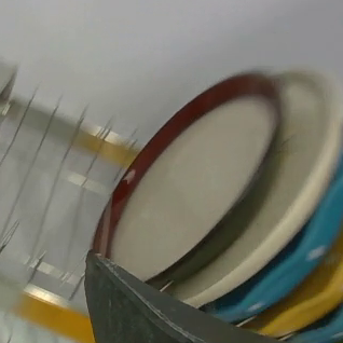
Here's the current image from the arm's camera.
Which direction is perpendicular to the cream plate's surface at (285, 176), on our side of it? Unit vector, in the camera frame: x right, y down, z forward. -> (-0.78, -0.53, -0.33)
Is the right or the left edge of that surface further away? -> left
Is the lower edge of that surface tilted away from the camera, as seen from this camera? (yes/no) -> no
